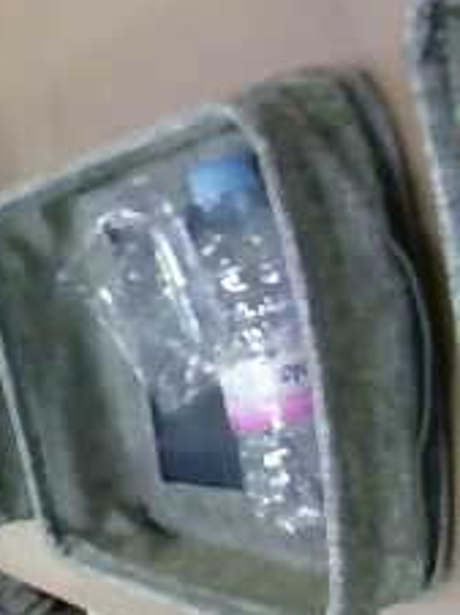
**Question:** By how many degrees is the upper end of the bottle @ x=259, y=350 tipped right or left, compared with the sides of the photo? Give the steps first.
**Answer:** Ends: upper x=212, y=160; lower x=289, y=543
Result: left by 11°

